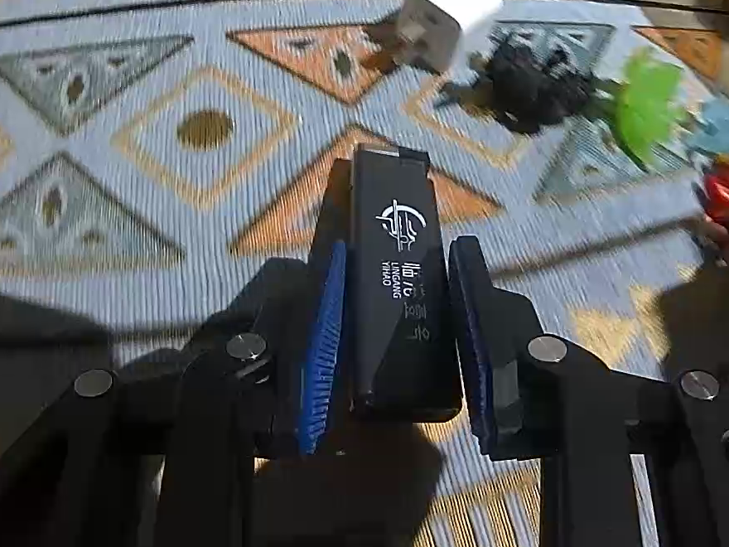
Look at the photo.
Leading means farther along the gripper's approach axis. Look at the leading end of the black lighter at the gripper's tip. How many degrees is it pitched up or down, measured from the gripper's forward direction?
up by 30 degrees
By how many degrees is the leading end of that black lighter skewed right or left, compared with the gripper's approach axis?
left by 2 degrees
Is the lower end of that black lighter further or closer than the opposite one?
closer
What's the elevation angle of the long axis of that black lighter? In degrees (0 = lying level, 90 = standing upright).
7 degrees
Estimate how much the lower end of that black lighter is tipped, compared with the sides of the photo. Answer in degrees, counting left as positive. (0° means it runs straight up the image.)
-2
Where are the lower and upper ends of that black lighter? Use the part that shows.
(405,423) and (394,145)
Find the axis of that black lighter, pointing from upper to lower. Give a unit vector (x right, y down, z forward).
x=0.00, y=0.89, z=-0.45
